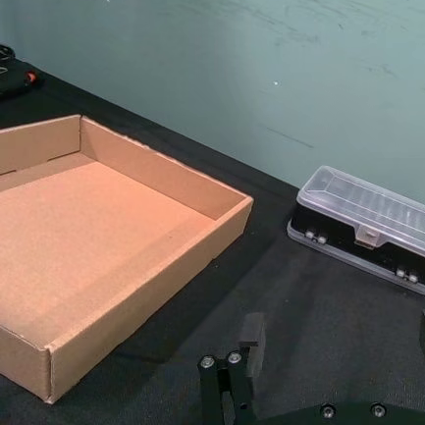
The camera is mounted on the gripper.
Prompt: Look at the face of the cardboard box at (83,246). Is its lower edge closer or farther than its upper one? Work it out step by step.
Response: Normal (right, down, forward): (0.18, -0.81, -0.55)
Result: closer

